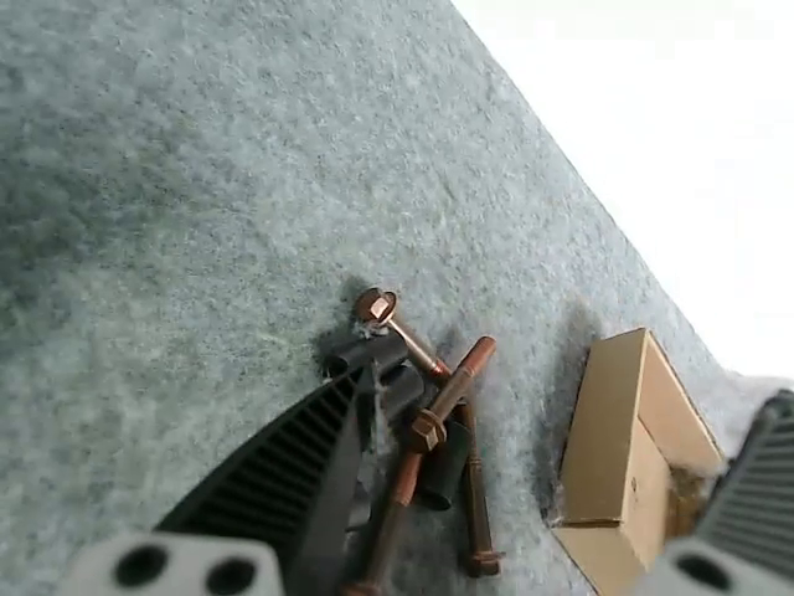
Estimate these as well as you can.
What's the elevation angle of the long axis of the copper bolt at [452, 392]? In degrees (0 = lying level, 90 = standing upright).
0°.
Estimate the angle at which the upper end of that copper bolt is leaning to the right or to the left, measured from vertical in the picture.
To the right by 35°.
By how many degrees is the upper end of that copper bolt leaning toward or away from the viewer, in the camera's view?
Away from the viewer by 46°.
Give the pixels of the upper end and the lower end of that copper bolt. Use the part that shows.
[490, 337] and [412, 448]
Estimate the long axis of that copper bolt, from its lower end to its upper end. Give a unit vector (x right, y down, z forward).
(0.48, -0.45, 0.75)
